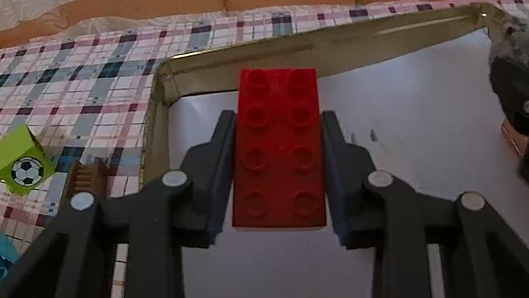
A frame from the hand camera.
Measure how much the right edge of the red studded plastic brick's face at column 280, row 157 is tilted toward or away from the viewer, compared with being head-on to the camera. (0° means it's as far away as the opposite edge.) 3 degrees away from the viewer
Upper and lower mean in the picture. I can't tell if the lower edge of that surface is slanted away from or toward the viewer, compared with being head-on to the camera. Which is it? toward the viewer
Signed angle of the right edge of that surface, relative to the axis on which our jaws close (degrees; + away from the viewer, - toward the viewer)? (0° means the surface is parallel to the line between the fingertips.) 1
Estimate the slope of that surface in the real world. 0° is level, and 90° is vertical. 21 degrees
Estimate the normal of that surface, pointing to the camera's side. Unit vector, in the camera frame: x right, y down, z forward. (0.00, -0.31, -0.95)
